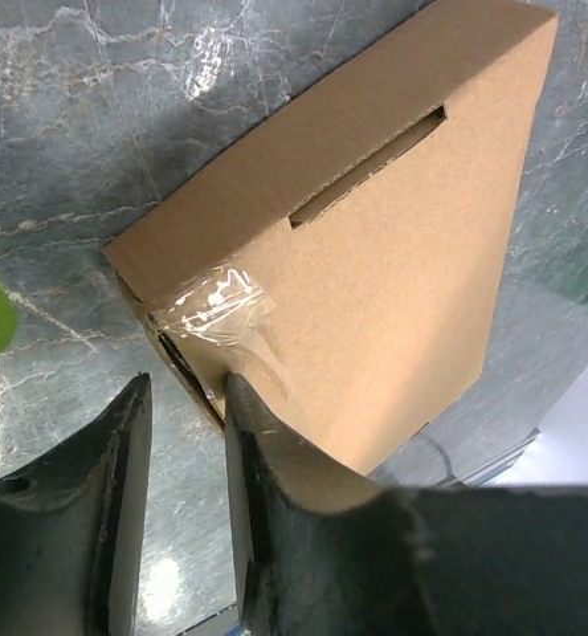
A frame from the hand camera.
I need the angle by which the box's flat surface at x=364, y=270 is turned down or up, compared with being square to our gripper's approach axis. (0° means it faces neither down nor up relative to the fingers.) Up by 10 degrees
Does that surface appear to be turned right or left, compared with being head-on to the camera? Right
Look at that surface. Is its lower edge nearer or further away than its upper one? Further away
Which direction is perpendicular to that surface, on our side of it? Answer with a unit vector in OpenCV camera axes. [0.65, 0.54, -0.54]
